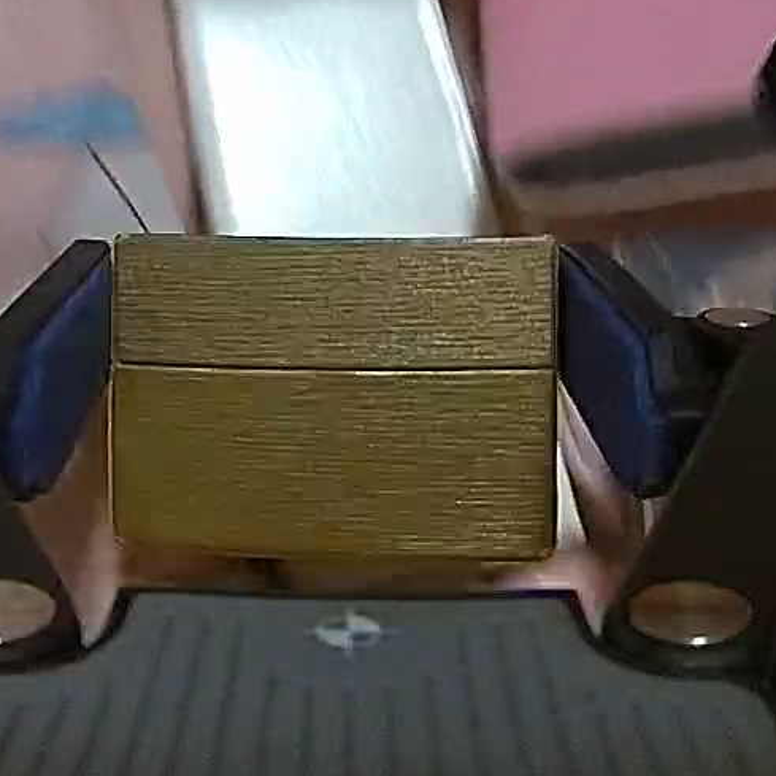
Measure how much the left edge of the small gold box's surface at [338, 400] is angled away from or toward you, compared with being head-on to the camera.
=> 5° away from me
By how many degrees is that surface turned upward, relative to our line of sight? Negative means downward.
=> 4
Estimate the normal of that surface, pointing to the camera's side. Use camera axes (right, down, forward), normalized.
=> x=-0.04, y=-0.08, z=-1.00
